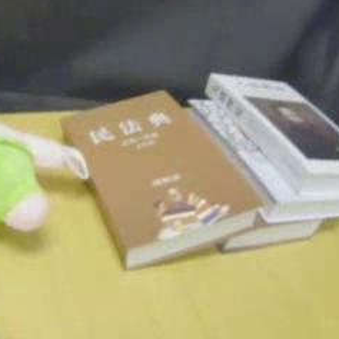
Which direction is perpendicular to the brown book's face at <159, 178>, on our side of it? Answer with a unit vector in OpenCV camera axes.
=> (0.02, -0.75, -0.66)
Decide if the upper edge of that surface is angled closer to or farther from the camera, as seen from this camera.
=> farther
